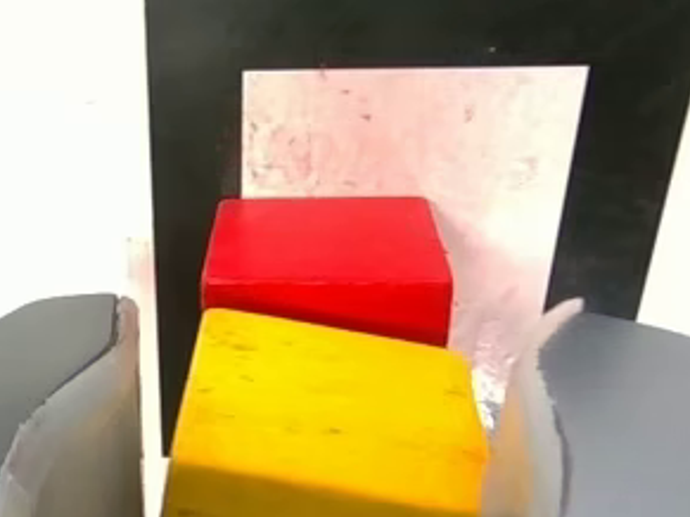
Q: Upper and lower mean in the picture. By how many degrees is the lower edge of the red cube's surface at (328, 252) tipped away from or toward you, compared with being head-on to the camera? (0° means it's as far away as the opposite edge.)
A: 67° toward
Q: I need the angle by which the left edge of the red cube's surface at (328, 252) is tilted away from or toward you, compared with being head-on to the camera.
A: 3° toward
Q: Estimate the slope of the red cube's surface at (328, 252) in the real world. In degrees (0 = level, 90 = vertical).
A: 89°
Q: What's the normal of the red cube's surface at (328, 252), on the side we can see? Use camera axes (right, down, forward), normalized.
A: (0.03, -0.92, -0.39)
